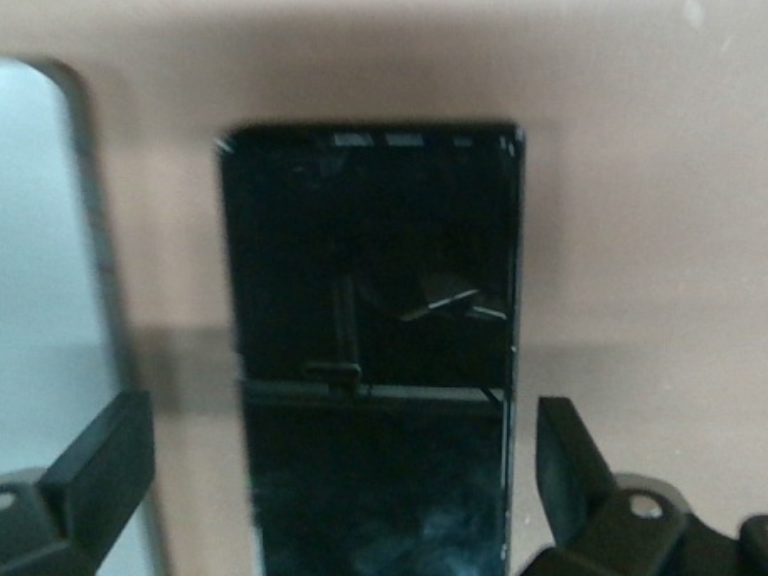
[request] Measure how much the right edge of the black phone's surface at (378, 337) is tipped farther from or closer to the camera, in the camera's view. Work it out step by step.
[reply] Normal (right, down, forward): [-0.08, 0.43, -0.90]
Result: Closer to the camera by 6 degrees
